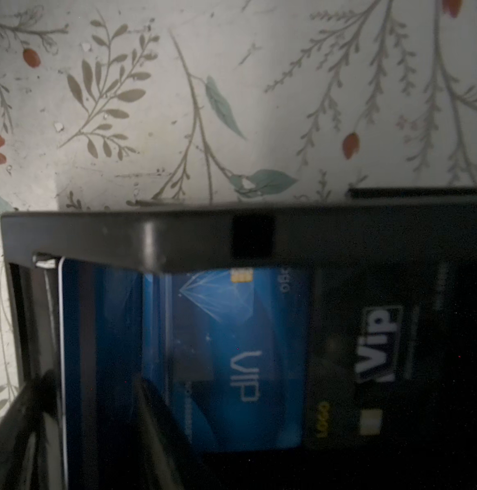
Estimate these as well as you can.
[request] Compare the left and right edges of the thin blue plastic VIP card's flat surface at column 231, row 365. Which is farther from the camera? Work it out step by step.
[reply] Normal (right, down, forward): (0.47, 0.16, -0.87)
Result: the right edge
